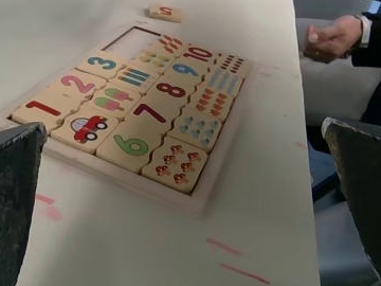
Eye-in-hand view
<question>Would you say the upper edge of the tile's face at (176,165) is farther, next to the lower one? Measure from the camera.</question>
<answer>Yes</answer>
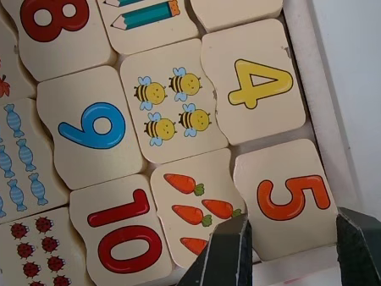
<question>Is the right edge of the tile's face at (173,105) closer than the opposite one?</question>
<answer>Yes</answer>
